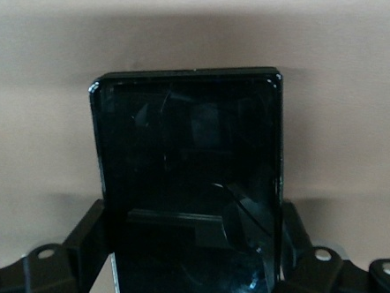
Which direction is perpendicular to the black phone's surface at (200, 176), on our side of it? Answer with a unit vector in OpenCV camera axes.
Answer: (-0.11, 0.39, -0.92)
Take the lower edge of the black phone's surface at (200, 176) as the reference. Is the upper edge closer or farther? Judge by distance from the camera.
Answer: Closer
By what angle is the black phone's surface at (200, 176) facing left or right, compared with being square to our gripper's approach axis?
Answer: 3 deg left
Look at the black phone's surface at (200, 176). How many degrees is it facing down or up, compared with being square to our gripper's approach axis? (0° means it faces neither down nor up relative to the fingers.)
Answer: 8 deg down
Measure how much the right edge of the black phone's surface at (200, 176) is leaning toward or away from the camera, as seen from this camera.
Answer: 6 deg toward
